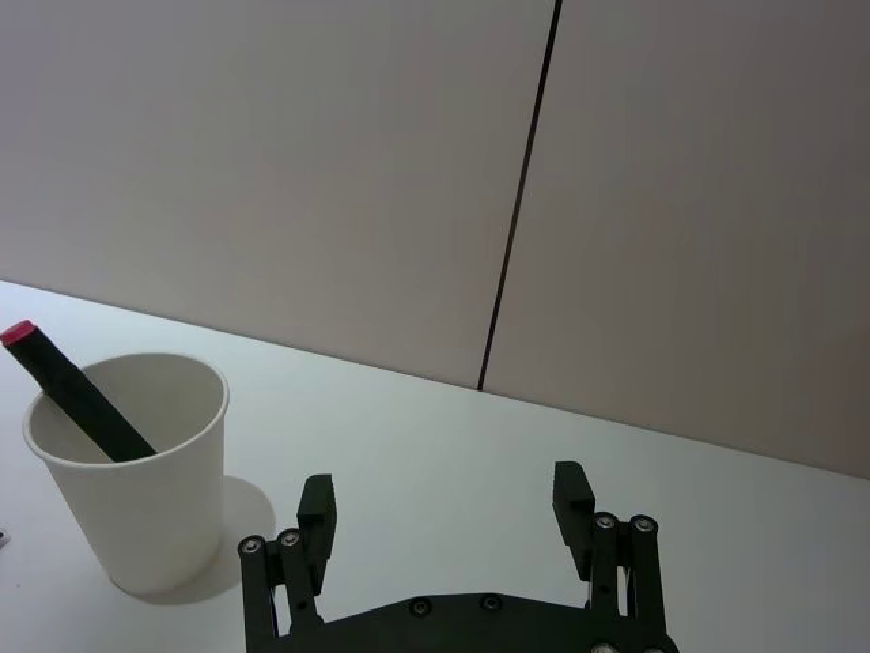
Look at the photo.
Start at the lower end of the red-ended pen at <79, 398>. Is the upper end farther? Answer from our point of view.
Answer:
No
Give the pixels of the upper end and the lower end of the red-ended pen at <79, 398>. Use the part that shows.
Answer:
<12, 326> and <141, 463>
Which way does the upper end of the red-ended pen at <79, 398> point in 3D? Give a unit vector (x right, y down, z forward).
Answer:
[-0.39, -0.80, -0.46]
